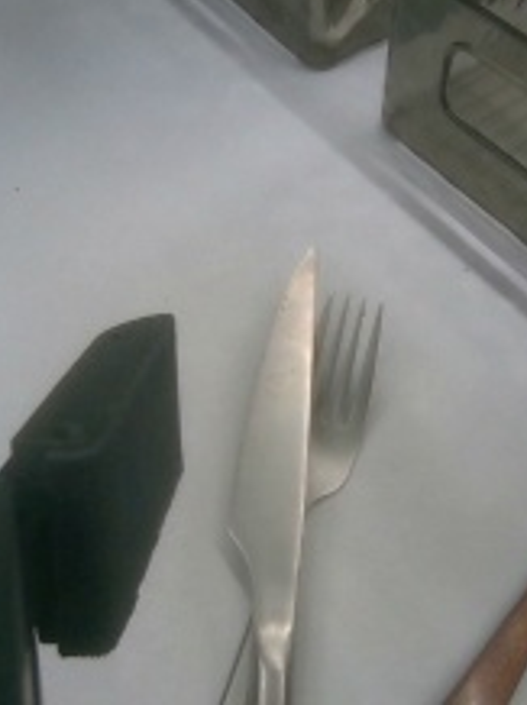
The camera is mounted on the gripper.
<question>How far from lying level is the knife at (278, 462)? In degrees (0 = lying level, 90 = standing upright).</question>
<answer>4 degrees</answer>
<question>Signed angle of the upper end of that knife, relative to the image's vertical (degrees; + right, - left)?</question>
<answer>5</answer>
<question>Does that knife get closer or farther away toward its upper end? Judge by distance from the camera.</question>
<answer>farther away</answer>
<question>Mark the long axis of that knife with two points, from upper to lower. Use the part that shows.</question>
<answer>(296, 249) and (257, 703)</answer>
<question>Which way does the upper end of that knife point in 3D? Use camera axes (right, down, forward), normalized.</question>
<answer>[0.09, -0.90, 0.43]</answer>
